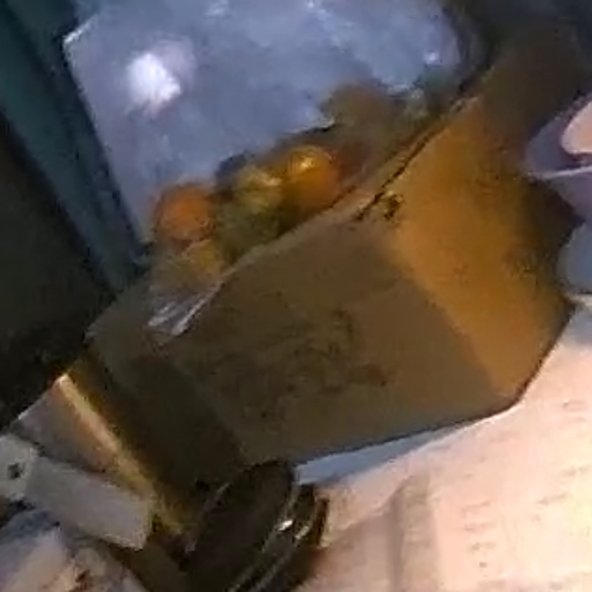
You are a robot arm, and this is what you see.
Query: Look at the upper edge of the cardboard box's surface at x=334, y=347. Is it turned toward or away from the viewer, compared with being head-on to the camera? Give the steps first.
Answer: Normal (right, down, forward): [-0.43, 0.61, -0.67]
Result: toward
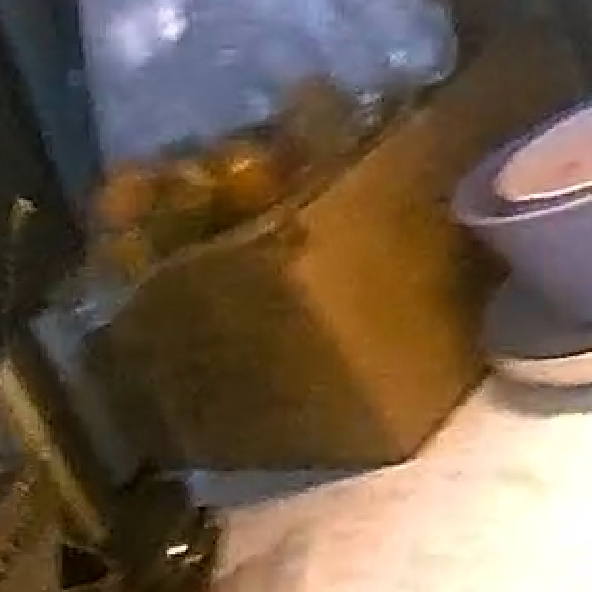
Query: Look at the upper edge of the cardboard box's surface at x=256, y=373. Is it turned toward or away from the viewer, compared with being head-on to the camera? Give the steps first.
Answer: Normal (right, down, forward): [-0.57, 0.60, -0.57]
Result: toward
